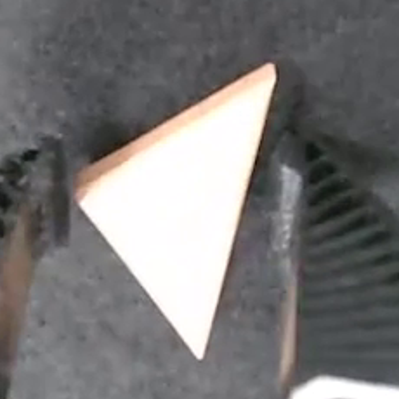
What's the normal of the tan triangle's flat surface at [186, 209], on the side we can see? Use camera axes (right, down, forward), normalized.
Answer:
[-0.04, 0.50, -0.86]
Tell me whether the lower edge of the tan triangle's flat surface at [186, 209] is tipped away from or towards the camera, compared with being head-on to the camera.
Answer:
Away from the camera
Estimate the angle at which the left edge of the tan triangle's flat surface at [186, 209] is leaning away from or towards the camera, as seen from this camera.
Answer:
Away from the camera by 3°
